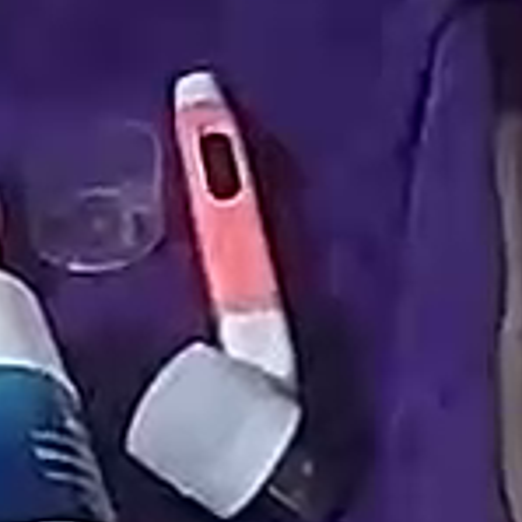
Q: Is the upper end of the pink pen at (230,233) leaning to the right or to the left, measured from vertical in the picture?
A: left
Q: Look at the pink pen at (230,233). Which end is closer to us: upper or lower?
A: lower
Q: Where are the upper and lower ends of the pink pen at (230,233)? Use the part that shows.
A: (194,73) and (267,392)
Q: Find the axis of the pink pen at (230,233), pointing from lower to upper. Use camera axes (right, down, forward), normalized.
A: (-0.16, -0.66, 0.73)
